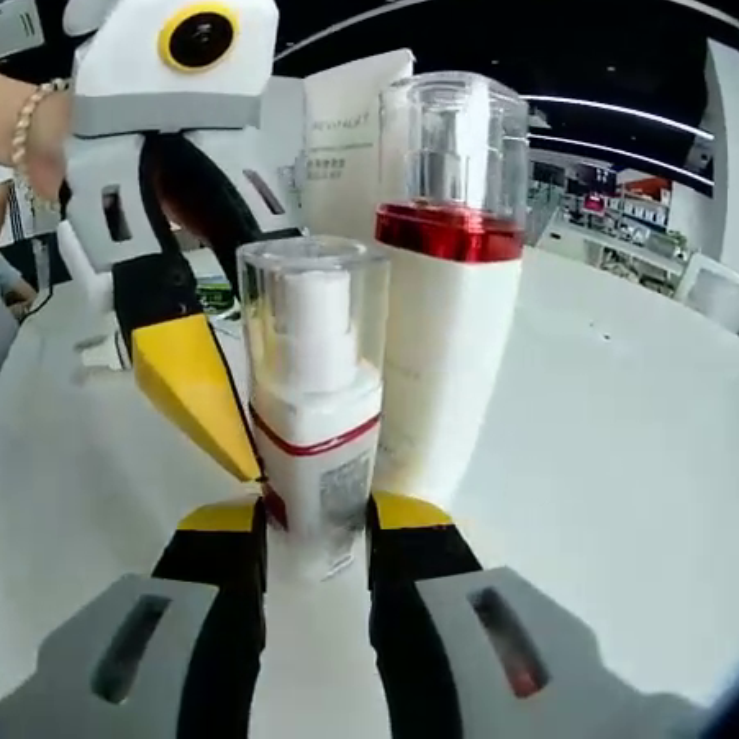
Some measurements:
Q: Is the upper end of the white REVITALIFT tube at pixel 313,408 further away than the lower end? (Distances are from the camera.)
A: Nope
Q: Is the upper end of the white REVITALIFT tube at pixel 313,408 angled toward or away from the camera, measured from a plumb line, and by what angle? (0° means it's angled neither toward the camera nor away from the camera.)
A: 7° away from the camera
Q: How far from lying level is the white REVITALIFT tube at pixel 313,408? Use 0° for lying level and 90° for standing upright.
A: 82°
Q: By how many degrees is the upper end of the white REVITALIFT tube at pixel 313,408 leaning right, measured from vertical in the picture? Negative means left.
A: -4
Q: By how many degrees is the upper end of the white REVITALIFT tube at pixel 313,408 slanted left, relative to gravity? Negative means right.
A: 3
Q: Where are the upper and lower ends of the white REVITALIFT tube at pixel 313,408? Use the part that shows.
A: 301,238 and 326,577
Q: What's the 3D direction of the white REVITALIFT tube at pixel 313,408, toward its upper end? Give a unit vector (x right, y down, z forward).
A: x=0.00, y=-0.91, z=-0.42
